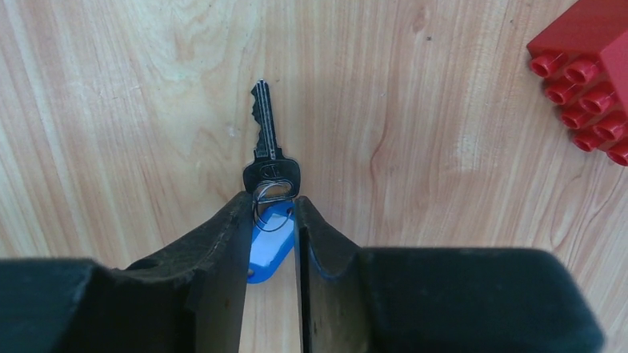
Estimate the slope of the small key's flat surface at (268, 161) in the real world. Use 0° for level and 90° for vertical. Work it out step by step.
Normal (right, down, forward): x=0.16, y=0.43, z=-0.89
Up: x=0.21, y=0.43, z=-0.88
Result: 3 deg

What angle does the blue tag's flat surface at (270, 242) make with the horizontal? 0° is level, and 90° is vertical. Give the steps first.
Normal (right, down, forward): x=0.21, y=0.45, z=-0.87
Up: x=0.21, y=0.43, z=-0.88
Result: 2 deg

